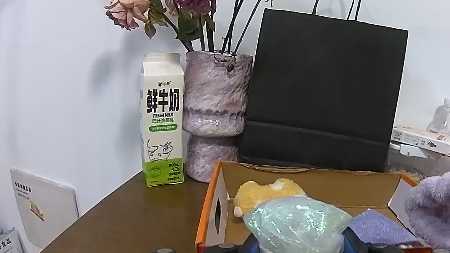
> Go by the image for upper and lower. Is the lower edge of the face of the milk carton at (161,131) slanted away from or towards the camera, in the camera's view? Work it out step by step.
Normal (right, down, forward): (0.36, 0.21, -0.91)
Result: away
